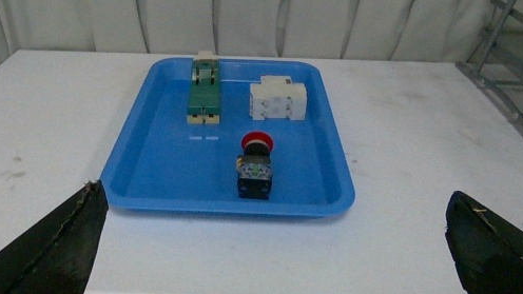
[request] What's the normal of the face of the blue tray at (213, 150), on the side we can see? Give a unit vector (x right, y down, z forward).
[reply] x=0.05, y=-0.79, z=-0.61
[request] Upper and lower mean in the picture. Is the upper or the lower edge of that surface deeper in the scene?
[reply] upper
